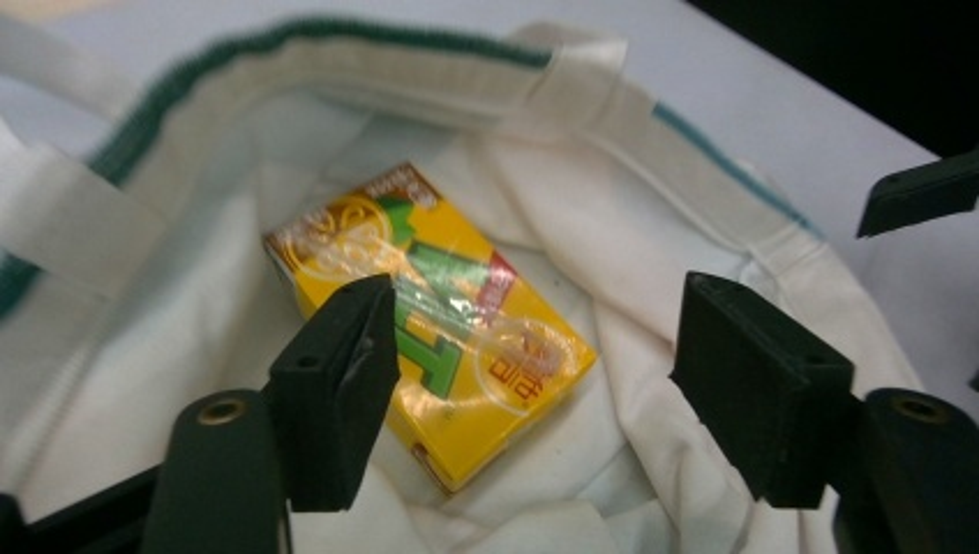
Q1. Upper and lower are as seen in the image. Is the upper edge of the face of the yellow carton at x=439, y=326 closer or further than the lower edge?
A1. further

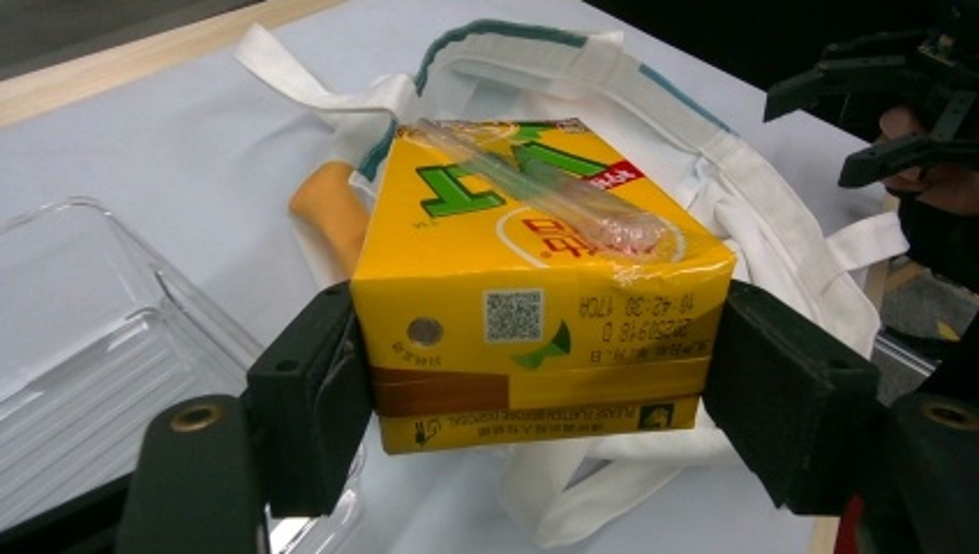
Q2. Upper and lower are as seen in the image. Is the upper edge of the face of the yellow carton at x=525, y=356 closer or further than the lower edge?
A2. closer

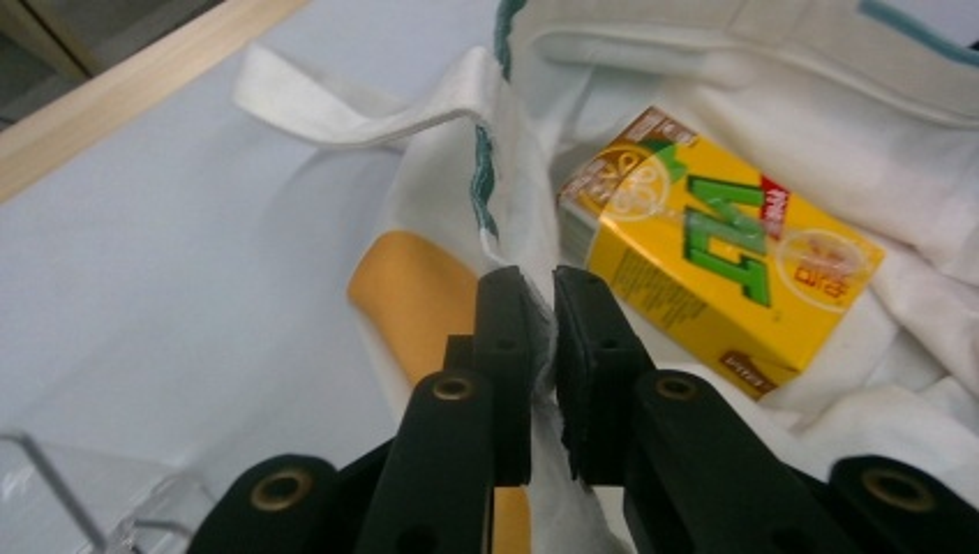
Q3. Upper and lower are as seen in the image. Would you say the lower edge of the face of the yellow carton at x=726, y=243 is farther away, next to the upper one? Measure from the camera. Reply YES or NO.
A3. NO

